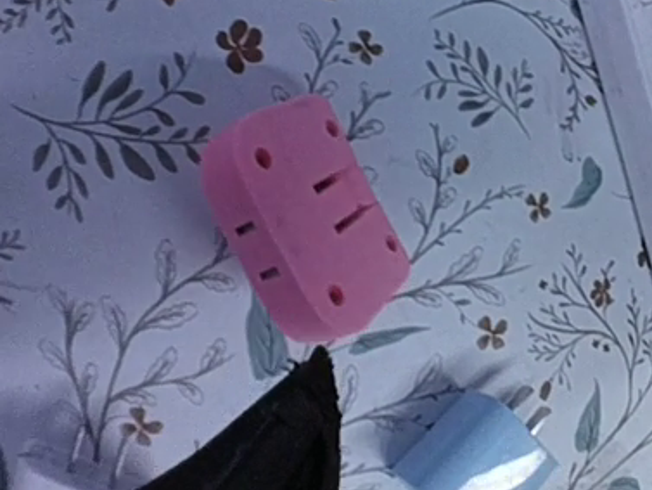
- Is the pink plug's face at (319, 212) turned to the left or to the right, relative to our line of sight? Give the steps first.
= Normal (right, down, forward): x=0.72, y=-0.29, z=-0.63
Result: To the right
